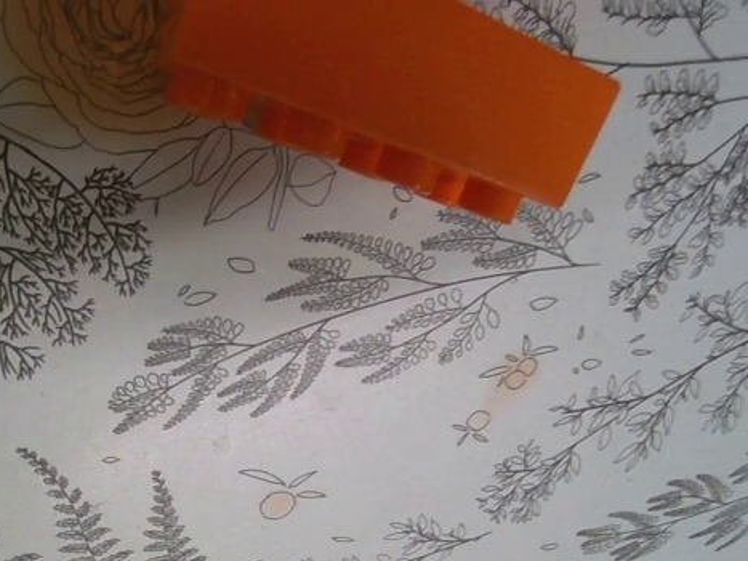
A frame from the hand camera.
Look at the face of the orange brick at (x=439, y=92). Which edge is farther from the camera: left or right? The right edge.
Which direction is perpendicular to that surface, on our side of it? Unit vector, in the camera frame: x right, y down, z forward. (0.36, 0.27, -0.89)
